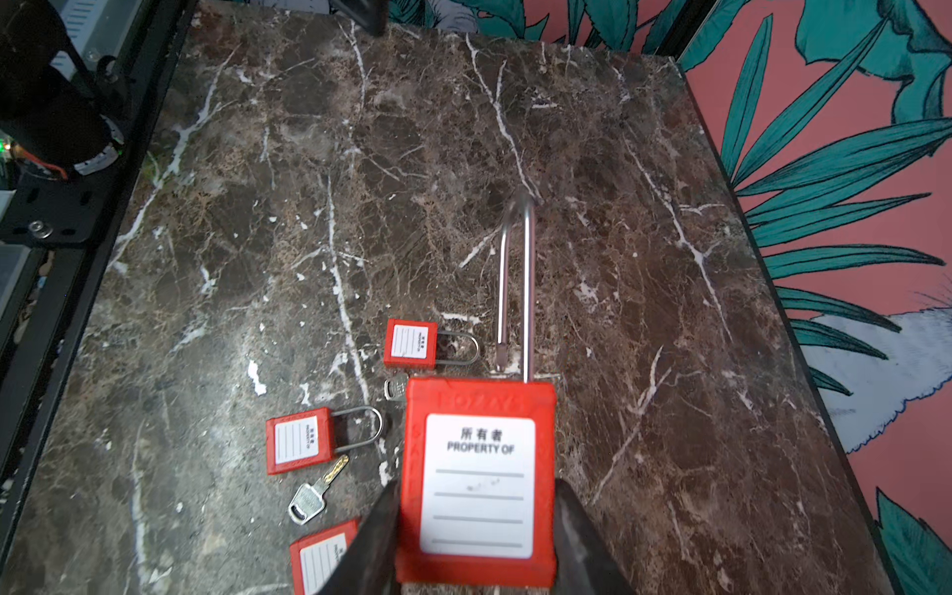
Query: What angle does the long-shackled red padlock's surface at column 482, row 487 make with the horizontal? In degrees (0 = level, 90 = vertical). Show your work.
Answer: Normal (right, down, forward): [0.02, -0.15, -0.99]
Up: [0.17, -0.40, -0.90]
Result: 17°.
